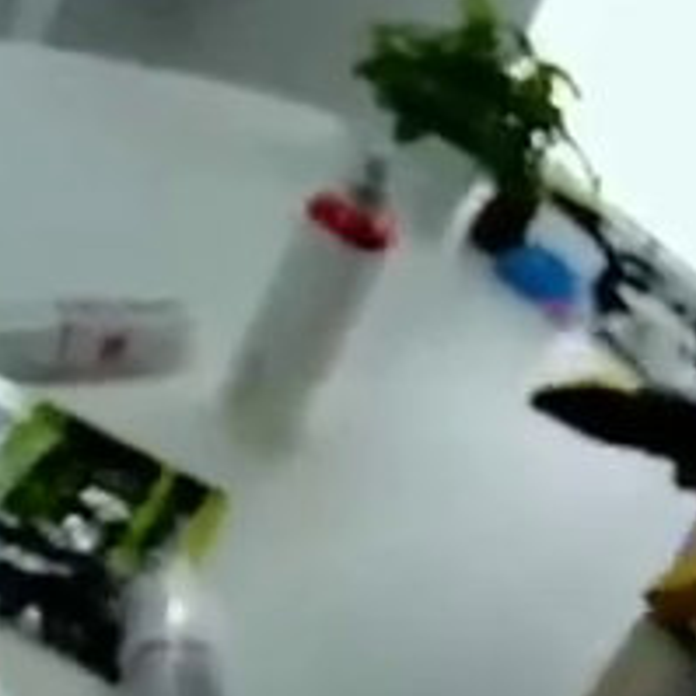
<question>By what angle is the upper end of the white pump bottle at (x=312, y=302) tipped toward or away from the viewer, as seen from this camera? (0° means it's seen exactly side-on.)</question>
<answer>18° toward</answer>
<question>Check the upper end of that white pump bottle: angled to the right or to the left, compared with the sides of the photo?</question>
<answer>right</answer>
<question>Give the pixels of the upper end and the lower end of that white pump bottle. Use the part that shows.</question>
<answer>(x=379, y=158) and (x=241, y=445)</answer>
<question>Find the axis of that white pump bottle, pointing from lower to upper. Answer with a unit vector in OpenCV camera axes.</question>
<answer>[0.45, -0.83, -0.33]</answer>
